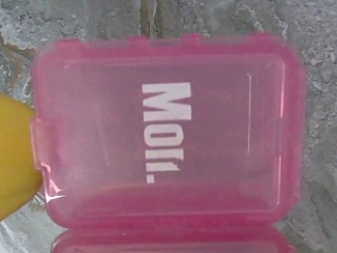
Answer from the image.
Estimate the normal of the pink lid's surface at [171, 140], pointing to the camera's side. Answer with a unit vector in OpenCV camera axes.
x=-0.02, y=0.07, z=-1.00

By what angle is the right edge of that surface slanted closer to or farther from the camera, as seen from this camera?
closer by 1 degree

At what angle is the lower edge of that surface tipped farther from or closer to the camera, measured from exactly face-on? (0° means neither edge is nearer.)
farther by 6 degrees

